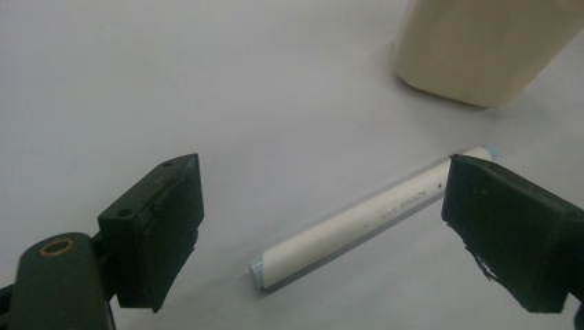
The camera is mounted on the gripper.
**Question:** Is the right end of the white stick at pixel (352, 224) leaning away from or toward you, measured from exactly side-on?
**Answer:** Away from me.

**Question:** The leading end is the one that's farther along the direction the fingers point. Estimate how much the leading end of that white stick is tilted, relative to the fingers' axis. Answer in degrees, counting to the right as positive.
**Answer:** 62

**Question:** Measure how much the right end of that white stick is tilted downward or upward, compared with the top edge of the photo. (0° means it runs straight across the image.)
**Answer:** Upward by 28 degrees.

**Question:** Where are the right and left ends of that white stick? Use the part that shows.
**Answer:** (455, 170) and (253, 275)

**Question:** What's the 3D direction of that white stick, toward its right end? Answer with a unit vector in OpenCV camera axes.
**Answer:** (0.86, -0.33, 0.38)

